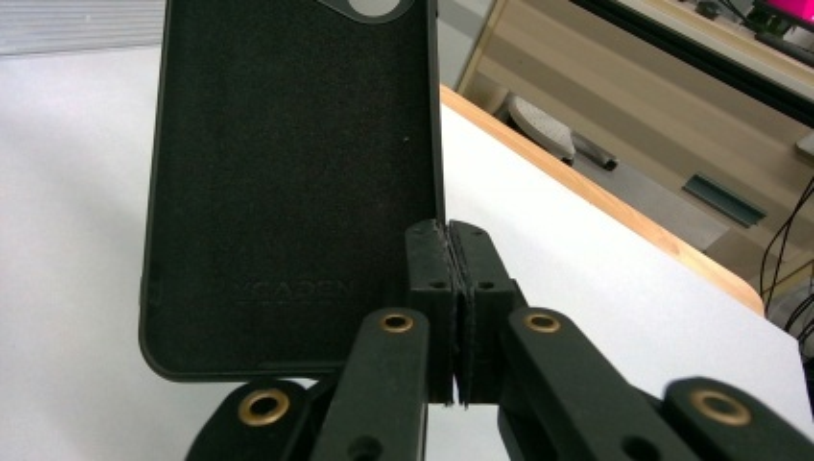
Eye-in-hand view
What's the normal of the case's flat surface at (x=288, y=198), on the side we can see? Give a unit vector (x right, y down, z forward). (0.10, -0.20, -0.98)
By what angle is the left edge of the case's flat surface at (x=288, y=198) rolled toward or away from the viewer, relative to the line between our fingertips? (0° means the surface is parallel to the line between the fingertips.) 5° toward the viewer
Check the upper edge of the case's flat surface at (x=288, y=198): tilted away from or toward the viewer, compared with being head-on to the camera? away from the viewer
